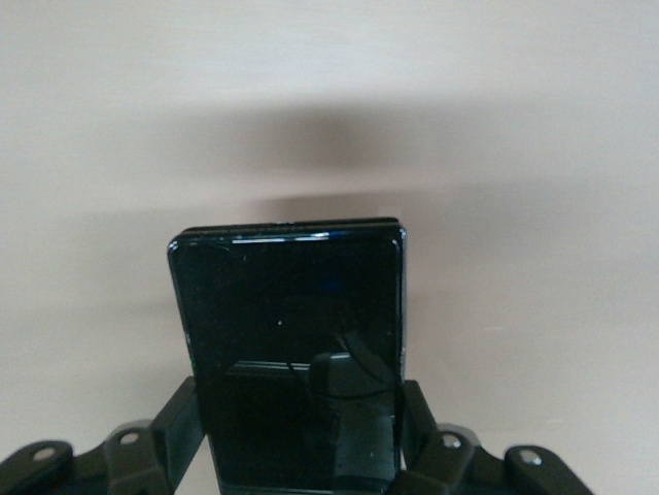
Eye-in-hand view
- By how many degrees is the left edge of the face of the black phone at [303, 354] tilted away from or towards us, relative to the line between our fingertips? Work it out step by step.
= Normal (right, down, forward): (-0.04, 0.32, -0.95)
Line between the fingertips: (1.00, -0.01, 0.00)
Result: 3 degrees away.
